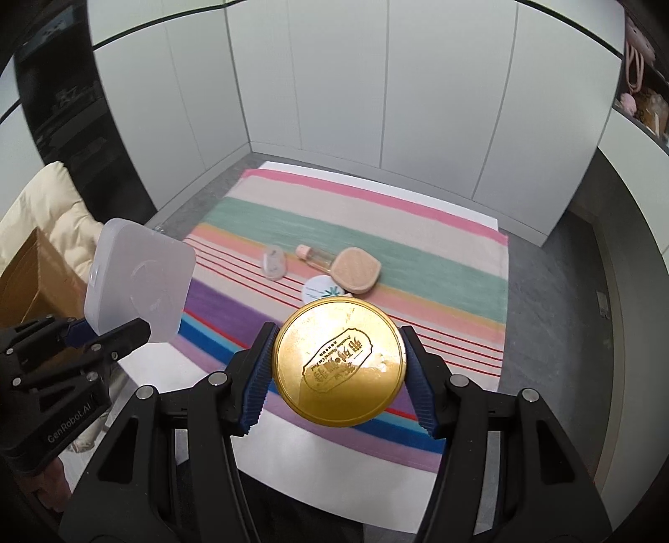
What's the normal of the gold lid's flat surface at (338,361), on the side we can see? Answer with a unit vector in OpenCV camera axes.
[-0.12, -0.43, -0.90]
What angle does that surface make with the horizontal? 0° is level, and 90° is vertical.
11 degrees
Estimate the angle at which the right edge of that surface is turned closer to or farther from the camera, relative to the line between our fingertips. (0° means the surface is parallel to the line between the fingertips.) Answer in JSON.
{"direction": "closer", "degrees": 7}
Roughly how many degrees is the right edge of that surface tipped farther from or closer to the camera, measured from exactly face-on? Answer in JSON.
{"direction": "closer", "degrees": 6}
